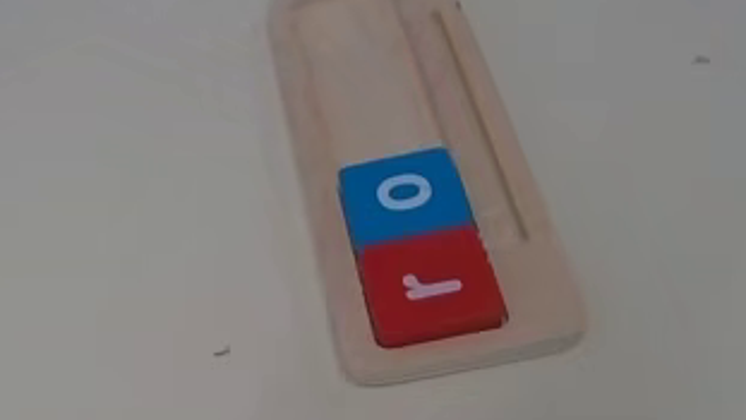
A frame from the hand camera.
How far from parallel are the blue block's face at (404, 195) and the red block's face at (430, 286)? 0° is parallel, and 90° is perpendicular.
1°

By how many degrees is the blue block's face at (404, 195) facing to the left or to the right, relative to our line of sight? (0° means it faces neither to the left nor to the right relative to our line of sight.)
to the left by 6°

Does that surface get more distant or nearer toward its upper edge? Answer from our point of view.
more distant

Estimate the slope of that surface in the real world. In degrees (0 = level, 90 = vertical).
2°

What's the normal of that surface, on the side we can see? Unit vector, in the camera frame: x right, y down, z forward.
x=-0.09, y=-0.70, z=-0.71

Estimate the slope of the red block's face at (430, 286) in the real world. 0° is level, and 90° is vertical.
4°

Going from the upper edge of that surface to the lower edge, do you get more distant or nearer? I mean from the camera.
nearer

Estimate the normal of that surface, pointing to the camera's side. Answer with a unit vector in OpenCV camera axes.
x=-0.11, y=-0.68, z=-0.72

